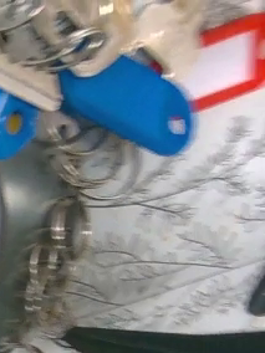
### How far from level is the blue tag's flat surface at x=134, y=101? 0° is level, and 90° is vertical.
22°

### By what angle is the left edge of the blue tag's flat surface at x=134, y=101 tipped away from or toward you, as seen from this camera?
toward by 45°

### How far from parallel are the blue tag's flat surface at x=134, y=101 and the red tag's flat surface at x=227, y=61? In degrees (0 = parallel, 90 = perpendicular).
22°

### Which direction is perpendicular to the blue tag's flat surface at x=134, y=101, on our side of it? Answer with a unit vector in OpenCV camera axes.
[0.70, -0.06, -0.71]

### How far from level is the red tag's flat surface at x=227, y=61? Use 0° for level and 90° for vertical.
1°

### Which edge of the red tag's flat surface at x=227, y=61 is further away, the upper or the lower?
lower

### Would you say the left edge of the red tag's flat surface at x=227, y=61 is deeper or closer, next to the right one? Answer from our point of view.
closer

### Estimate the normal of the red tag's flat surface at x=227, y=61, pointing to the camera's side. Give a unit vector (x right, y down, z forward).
[0.68, 0.31, -0.66]

